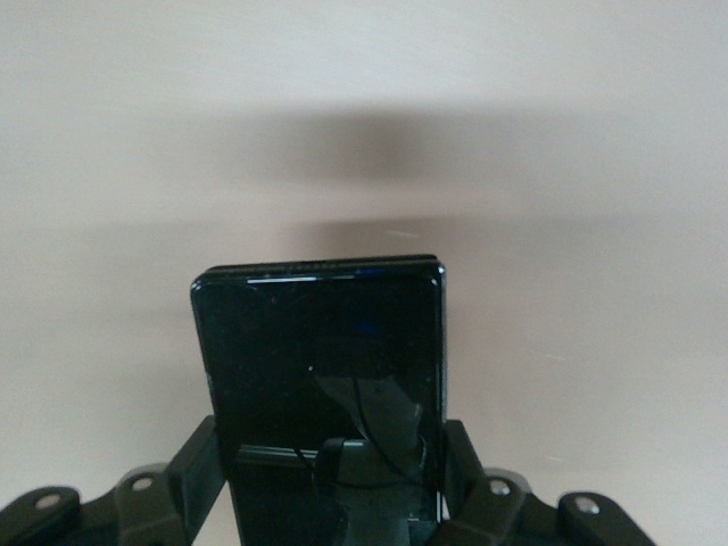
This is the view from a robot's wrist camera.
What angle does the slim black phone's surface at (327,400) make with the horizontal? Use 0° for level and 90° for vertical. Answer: 6°
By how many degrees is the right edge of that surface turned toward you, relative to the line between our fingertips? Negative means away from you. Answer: 2
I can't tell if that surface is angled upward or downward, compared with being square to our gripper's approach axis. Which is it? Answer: down
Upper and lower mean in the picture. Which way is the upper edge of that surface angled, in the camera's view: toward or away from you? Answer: toward
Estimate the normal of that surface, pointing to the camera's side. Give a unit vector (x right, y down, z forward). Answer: [-0.03, 0.27, -0.96]
